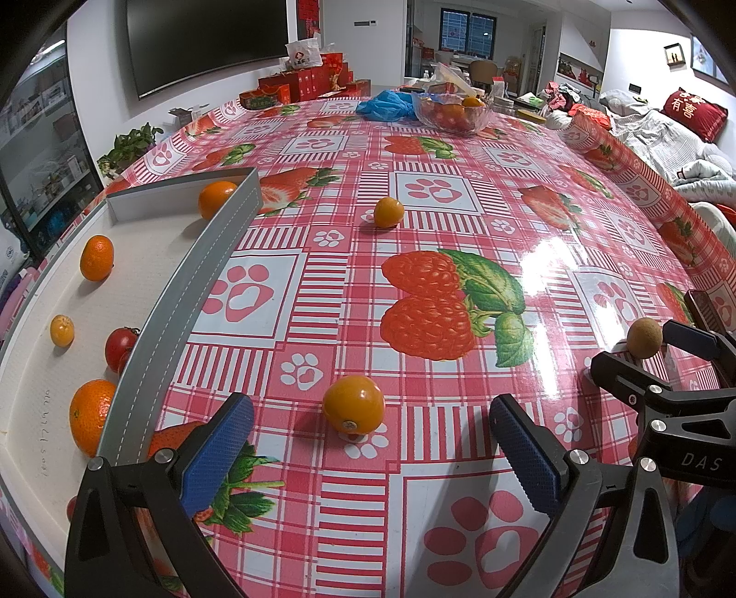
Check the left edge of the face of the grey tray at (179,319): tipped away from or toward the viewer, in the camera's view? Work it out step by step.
Normal (right, down, forward): x=0.99, y=0.13, z=0.01
Result: Toward the viewer.
